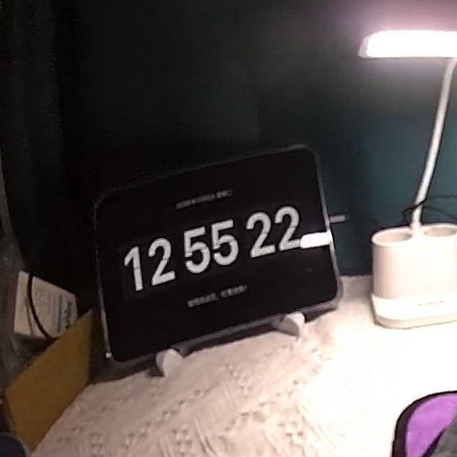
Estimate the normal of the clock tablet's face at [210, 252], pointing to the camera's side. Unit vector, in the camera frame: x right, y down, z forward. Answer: (-0.08, -0.32, -0.94)
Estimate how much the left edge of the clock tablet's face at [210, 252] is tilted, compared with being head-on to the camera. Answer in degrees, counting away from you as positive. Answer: 7
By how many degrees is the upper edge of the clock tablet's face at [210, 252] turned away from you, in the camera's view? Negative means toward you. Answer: 16
